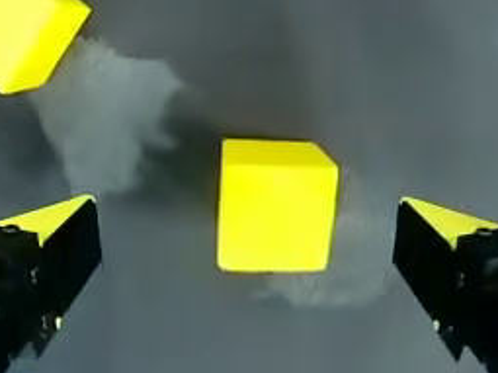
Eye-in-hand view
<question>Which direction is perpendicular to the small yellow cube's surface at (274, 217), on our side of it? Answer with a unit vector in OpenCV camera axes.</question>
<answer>x=0.07, y=0.32, z=-0.94</answer>
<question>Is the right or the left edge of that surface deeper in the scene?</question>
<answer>the right edge</answer>
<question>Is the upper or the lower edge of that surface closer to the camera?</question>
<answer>the upper edge</answer>
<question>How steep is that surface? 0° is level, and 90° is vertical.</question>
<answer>1 deg</answer>
